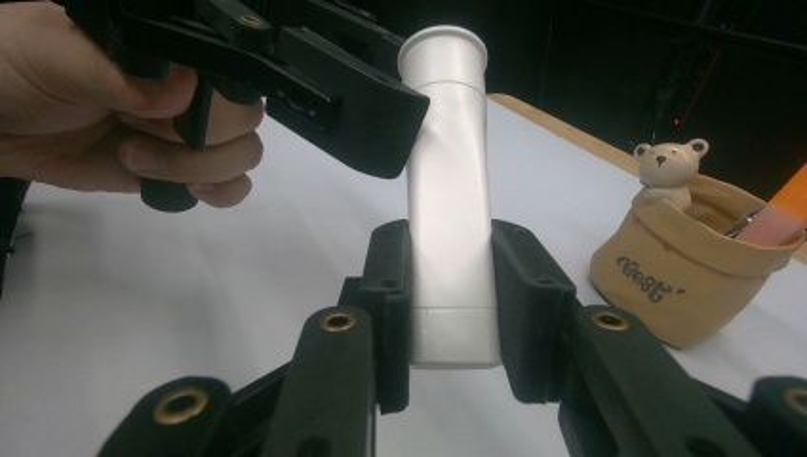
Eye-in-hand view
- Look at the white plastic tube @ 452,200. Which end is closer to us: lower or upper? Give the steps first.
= Ends: lower 449,367; upper 454,26
Axis, upper to lower (right, down, forward): x=-0.06, y=0.92, z=-0.39
Result: lower
